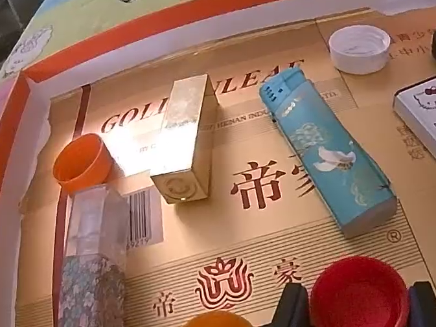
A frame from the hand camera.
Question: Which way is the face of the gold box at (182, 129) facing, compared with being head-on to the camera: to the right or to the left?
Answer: to the left

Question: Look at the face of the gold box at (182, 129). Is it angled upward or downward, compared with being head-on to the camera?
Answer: upward

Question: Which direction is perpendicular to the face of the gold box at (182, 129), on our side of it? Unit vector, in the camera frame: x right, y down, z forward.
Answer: (-0.28, -0.65, -0.70)

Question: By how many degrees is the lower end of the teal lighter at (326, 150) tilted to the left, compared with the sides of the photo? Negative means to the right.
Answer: -35

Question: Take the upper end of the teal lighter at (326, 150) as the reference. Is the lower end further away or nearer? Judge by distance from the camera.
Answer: nearer

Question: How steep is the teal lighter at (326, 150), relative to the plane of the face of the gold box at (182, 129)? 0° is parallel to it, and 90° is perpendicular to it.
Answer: 5°

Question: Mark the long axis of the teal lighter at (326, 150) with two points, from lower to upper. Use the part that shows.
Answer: (378, 226) and (274, 75)

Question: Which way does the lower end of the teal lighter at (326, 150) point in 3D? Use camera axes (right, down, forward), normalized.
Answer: (0.32, 0.70, -0.64)

